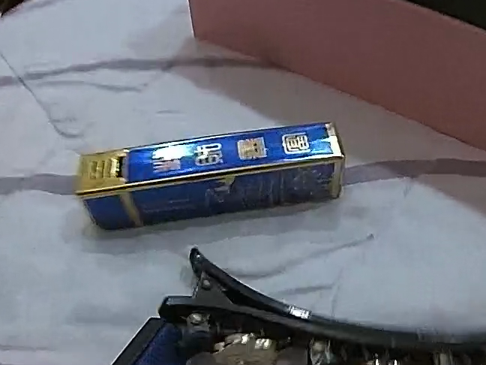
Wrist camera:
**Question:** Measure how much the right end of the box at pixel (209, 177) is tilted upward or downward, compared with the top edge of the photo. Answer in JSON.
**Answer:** {"direction": "up", "degrees": 9}

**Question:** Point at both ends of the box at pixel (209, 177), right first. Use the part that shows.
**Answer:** (343, 157) and (77, 200)

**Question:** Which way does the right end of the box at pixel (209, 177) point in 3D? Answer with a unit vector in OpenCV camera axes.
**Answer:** [0.99, -0.15, 0.01]

